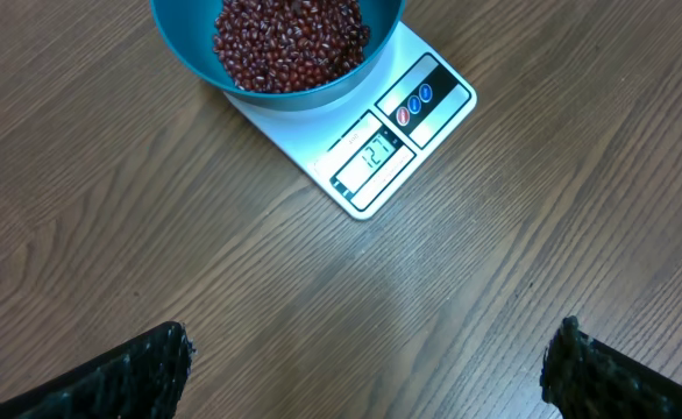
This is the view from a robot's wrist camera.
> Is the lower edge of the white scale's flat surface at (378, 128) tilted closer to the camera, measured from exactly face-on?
Yes.
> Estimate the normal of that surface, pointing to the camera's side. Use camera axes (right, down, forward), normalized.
[0.00, -0.08, -1.00]
